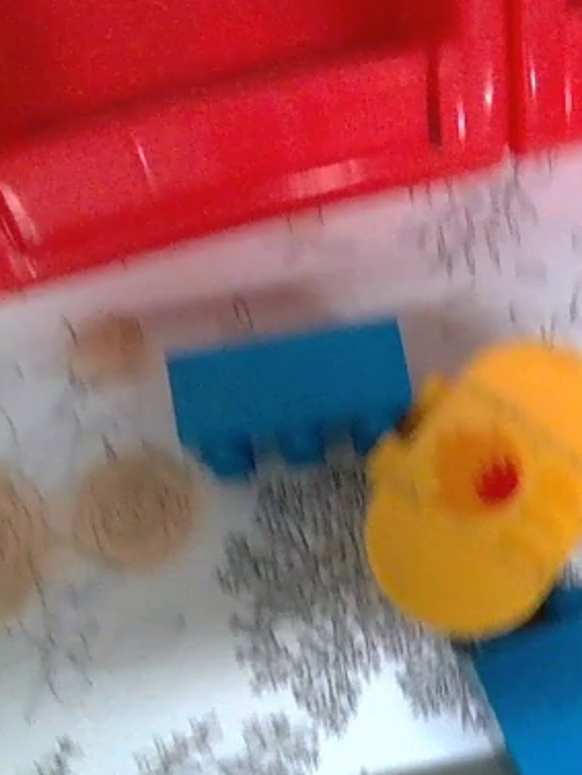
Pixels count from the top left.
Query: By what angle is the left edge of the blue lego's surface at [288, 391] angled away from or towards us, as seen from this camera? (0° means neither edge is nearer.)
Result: 4 degrees away from us
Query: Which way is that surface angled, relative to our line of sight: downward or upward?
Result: upward
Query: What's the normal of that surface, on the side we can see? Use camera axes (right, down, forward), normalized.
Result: x=-0.07, y=-0.22, z=-0.97
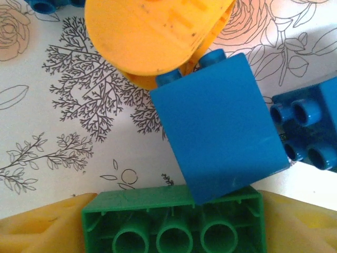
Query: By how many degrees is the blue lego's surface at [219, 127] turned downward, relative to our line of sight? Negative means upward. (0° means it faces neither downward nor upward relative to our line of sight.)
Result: 2
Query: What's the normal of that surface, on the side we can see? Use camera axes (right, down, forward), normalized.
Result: x=-0.08, y=0.02, z=-1.00
